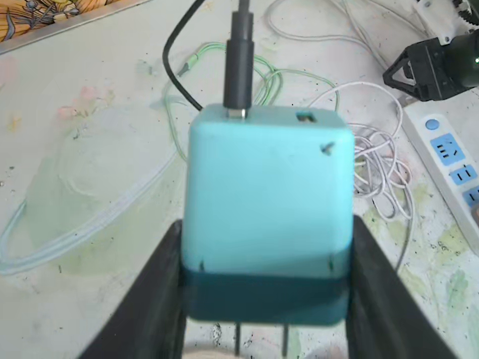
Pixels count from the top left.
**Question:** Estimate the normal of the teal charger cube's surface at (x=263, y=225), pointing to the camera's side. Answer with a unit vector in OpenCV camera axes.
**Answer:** [-0.09, 0.35, -0.93]

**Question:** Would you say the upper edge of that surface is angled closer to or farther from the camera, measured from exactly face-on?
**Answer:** Closer to the camera.

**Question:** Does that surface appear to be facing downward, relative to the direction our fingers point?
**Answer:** No.

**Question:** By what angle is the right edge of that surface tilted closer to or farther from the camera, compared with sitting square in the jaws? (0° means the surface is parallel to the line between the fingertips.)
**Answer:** Closer to the camera by 2°.

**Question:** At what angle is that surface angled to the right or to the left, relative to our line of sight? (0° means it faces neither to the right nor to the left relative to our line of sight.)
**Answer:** To the left by 2°.

